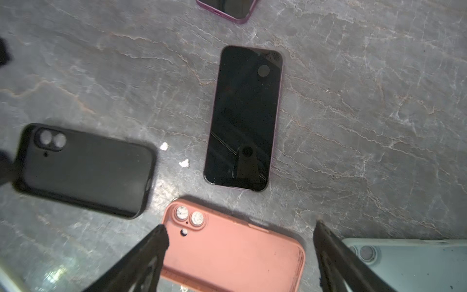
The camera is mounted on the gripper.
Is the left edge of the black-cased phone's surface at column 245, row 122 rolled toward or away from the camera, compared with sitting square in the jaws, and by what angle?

3° away from the camera.

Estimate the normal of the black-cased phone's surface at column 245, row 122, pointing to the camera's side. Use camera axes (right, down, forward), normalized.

[-0.08, -0.03, -1.00]

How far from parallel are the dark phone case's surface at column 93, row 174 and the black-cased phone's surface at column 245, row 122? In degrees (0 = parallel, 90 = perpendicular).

1°.

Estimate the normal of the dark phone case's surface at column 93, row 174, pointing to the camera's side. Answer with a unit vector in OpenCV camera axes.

[-0.06, -0.03, -1.00]

